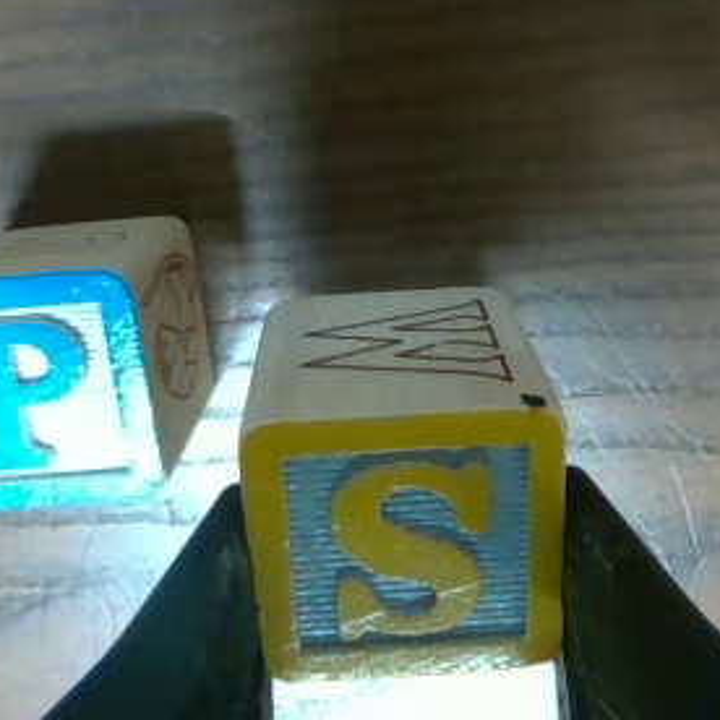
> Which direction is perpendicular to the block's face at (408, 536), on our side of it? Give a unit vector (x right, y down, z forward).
[-0.01, 0.32, -0.95]
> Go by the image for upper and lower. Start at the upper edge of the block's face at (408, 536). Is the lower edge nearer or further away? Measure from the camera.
further away
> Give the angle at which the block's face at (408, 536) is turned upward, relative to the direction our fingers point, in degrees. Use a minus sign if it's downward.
13
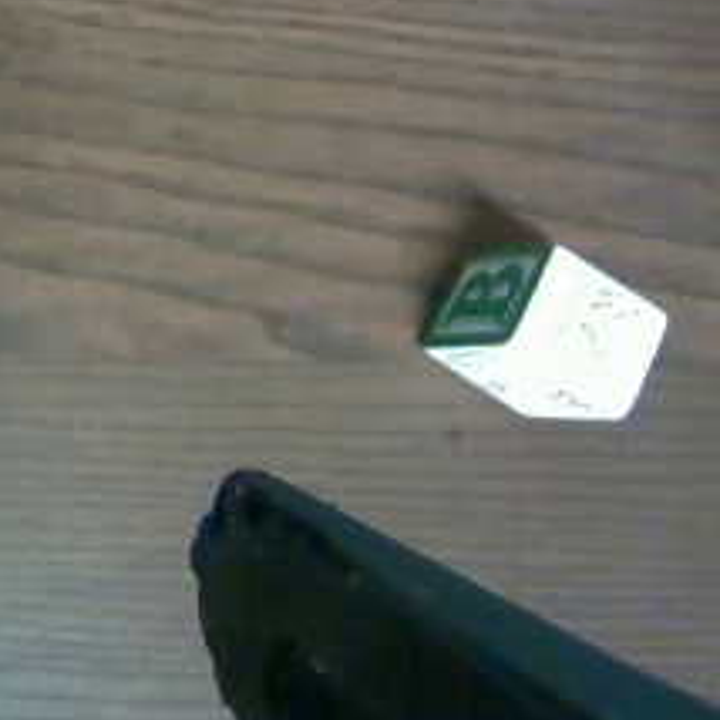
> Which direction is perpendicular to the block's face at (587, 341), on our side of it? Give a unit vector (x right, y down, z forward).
[0.57, 0.01, -0.82]
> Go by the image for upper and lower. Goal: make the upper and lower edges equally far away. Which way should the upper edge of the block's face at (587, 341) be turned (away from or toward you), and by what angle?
turn it 2° toward me
